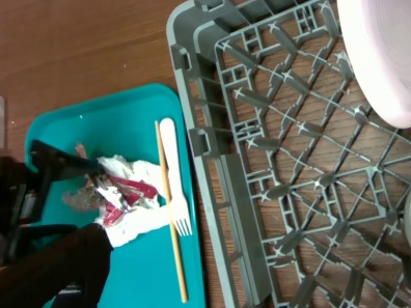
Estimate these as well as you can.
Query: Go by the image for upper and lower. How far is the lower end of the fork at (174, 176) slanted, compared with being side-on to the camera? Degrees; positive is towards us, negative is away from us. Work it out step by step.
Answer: Ends: lower (183, 236); upper (166, 118)
Axis, upper to lower (right, down, forward): [0.16, 0.98, -0.11]
Result: 4
